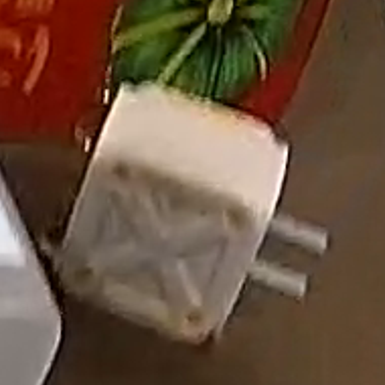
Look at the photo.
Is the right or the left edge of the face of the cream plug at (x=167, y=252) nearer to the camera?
The right edge
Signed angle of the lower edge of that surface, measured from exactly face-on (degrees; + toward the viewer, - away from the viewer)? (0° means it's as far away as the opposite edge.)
-33
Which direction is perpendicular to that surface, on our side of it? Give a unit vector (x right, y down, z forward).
x=-0.14, y=0.51, z=-0.85
